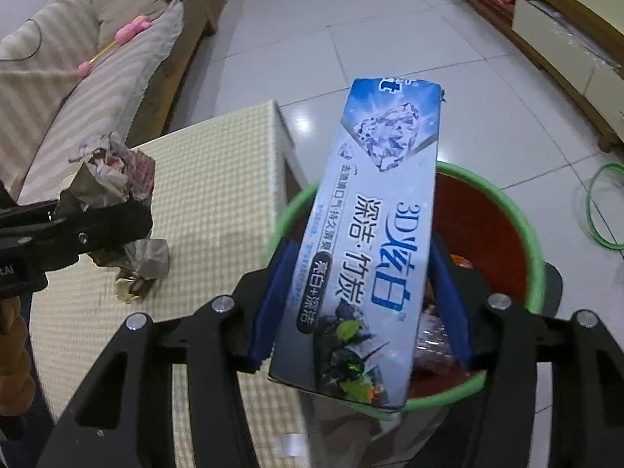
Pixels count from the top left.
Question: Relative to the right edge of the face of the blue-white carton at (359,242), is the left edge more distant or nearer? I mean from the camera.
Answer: more distant

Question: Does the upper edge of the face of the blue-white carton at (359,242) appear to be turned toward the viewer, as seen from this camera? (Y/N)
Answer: N

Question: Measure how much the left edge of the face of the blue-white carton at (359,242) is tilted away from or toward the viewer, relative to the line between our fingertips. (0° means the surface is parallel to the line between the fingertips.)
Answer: away by 8 degrees

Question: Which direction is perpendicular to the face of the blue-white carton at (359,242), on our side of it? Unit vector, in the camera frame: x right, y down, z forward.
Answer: (-0.28, -0.35, -0.89)

